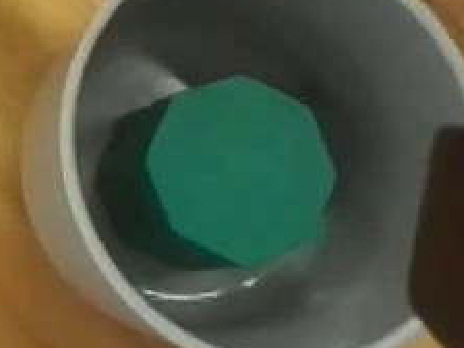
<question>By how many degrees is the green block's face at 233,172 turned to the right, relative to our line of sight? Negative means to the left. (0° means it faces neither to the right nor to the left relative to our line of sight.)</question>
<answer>18</answer>
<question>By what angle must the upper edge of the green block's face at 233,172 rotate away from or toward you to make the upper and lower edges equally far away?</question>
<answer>turn it 6° toward me</answer>
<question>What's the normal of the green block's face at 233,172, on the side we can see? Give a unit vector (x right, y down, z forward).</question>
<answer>(0.30, -0.10, -0.95)</answer>
